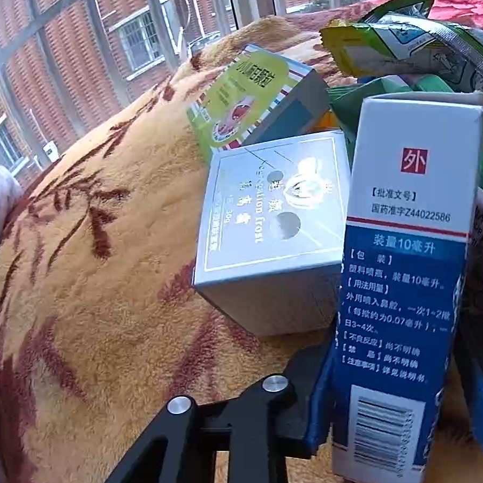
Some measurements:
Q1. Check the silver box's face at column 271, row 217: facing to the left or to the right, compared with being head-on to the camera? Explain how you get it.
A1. Normal (right, down, forward): [-0.31, -0.50, -0.81]
Result: To the left.

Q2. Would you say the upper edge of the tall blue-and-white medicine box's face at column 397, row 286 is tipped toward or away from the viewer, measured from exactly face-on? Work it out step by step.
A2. Normal (right, down, forward): [-0.61, 0.10, -0.79]
Result: Toward the viewer.

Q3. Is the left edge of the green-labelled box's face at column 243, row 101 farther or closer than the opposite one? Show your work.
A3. Normal (right, down, forward): [-0.73, -0.35, -0.59]
Result: Farther.

